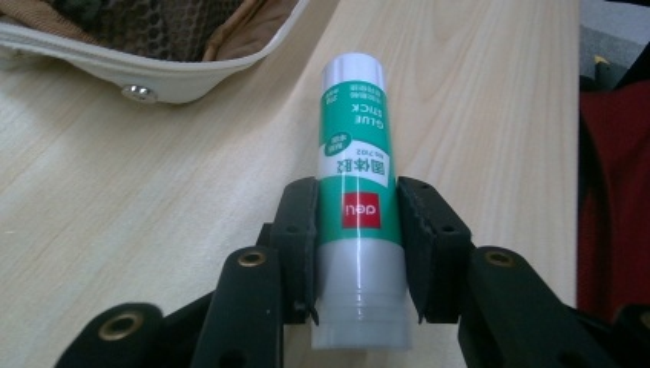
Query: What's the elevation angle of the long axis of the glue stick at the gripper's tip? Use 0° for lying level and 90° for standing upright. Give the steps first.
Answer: Ends: upper [353, 53]; lower [363, 348]
Axis, lower to upper (right, down, forward): x=0.01, y=-0.91, z=0.42
Up: x=0.12, y=-0.43, z=-0.89
Result: 1 degree
